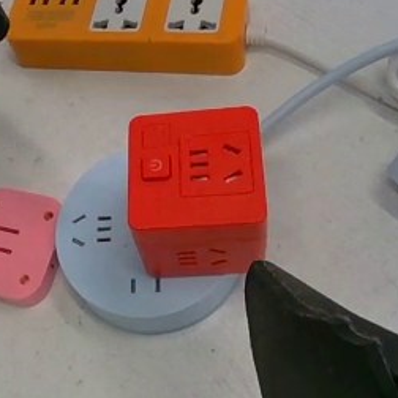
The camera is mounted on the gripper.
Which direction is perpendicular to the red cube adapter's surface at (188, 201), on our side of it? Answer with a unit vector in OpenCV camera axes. x=-0.08, y=-0.46, z=-0.89
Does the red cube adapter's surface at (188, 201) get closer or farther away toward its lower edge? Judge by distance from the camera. closer
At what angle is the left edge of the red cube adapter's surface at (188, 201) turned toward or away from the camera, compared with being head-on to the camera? away by 6 degrees
